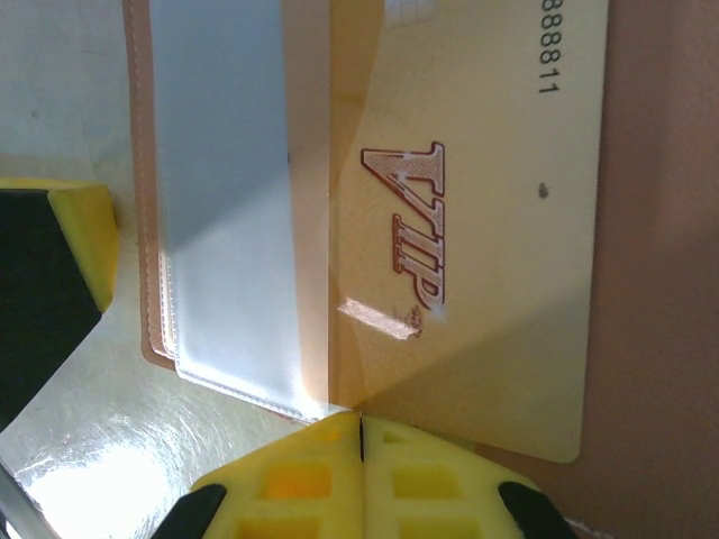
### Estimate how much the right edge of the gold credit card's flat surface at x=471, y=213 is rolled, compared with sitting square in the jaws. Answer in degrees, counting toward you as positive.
30

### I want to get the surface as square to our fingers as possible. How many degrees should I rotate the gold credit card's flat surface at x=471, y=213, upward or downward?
Turn it down by 16°.

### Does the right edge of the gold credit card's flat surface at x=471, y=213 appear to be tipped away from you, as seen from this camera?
No.

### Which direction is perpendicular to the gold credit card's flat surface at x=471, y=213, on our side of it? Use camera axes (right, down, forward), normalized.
(-0.50, 0.15, -0.86)

